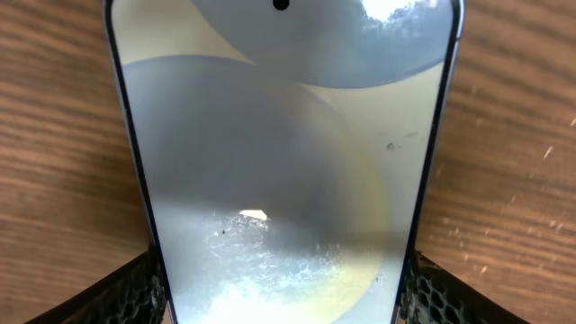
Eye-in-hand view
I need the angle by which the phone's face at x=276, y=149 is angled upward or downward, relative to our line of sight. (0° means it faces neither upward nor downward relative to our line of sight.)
21 degrees downward.

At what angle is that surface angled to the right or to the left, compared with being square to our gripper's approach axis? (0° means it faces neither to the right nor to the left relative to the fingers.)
0 degrees.

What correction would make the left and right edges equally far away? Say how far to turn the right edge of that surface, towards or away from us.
Turn it 3 degrees away from us.

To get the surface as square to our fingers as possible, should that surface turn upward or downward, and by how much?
Turn it 3 degrees downward.

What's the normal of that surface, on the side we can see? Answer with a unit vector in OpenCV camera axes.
(-0.01, 0.39, -0.92)

